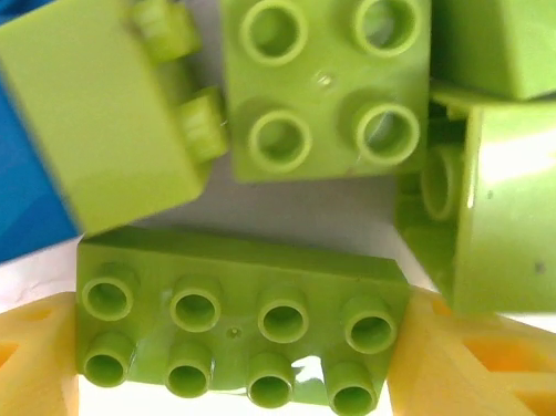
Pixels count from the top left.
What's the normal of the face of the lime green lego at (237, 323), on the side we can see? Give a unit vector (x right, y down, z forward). [0.07, 0.34, -0.94]
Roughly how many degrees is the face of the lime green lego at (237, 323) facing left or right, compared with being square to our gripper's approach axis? left by 2 deg
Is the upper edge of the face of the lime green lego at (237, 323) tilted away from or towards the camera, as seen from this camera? towards
